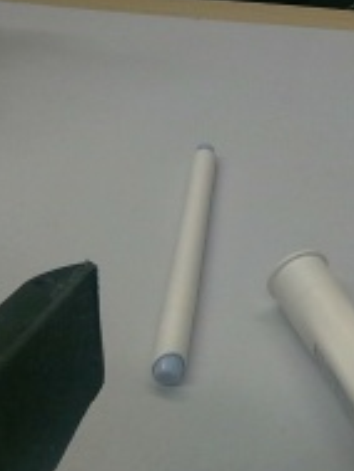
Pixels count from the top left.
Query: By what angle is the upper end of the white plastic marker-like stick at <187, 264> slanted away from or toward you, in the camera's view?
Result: Away by 47°
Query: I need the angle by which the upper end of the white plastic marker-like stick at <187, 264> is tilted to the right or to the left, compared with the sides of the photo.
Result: Right by 10°
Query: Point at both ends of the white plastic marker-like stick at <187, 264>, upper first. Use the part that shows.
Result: <208, 145> and <166, 385>
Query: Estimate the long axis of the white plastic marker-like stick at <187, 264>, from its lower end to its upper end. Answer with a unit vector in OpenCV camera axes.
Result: x=0.14, y=-0.67, z=0.73
